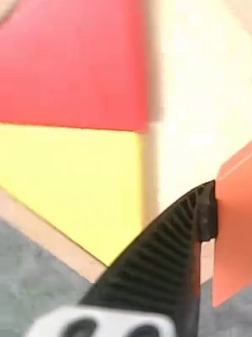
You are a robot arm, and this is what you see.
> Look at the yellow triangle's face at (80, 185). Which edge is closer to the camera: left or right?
the right edge
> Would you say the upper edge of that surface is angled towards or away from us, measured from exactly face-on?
towards us
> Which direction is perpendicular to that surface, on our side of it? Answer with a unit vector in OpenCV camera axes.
x=-0.17, y=0.45, z=-0.88
